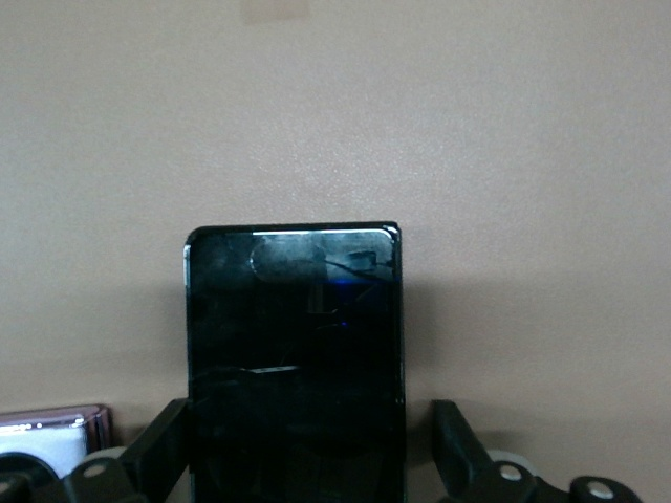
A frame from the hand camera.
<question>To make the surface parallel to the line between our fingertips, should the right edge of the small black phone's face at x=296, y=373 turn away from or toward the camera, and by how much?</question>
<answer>Turn it away from the camera by 2°.</answer>
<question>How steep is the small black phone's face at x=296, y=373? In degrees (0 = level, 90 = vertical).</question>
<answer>1°.</answer>
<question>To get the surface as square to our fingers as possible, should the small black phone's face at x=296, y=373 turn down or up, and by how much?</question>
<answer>Turn it down by 4°.</answer>
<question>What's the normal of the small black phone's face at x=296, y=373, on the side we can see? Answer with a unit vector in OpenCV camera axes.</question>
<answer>[-0.05, 0.00, -1.00]</answer>
